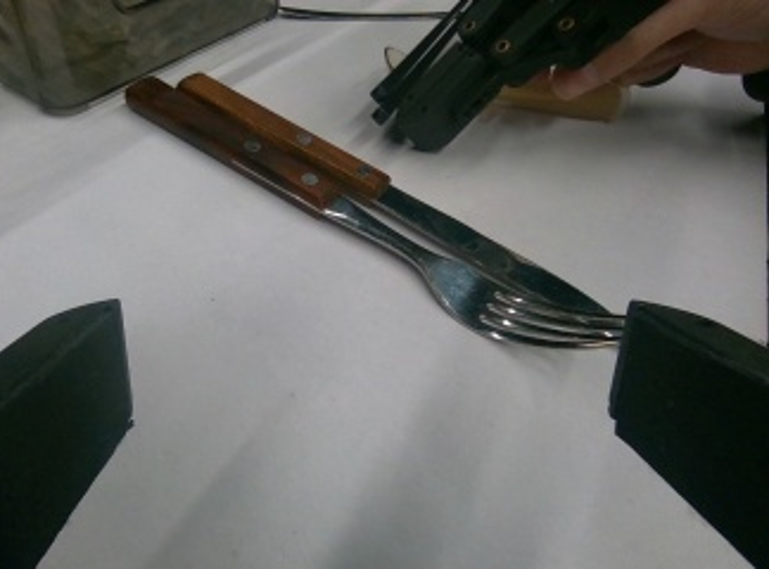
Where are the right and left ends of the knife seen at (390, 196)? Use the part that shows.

(600, 322) and (183, 74)

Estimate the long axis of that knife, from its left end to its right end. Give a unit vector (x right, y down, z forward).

(0.83, 0.54, -0.12)

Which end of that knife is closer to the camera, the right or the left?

the right end

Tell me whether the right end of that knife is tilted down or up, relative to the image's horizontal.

down

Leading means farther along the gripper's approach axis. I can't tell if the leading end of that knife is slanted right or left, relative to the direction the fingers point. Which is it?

left

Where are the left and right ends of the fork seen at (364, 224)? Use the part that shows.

(131, 81) and (597, 370)

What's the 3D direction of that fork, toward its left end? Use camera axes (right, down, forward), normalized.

(-0.83, -0.54, 0.14)

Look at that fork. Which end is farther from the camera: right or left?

the left end

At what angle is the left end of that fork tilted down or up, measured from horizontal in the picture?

32 degrees up

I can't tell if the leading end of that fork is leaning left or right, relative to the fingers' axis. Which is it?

left

